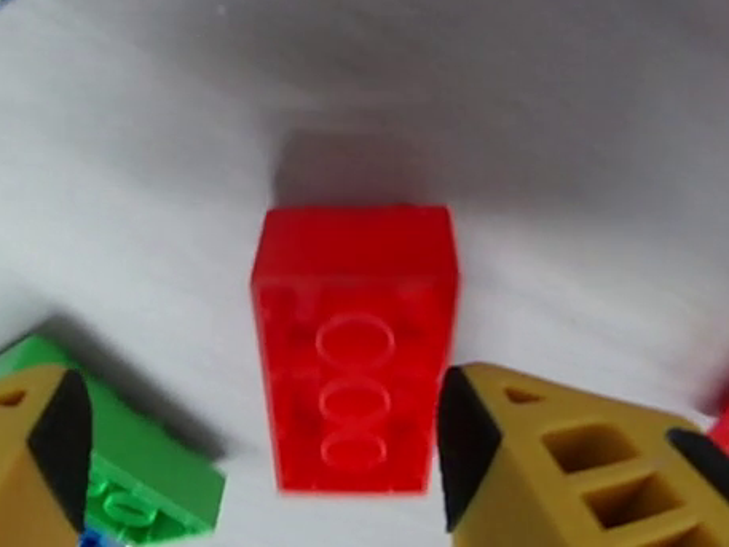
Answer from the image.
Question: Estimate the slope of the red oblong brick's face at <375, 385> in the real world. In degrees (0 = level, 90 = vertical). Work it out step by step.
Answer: Normal (right, down, forward): [0.00, 0.64, -0.77]
Up: [-0.02, 0.64, -0.77]
Result: 1 deg

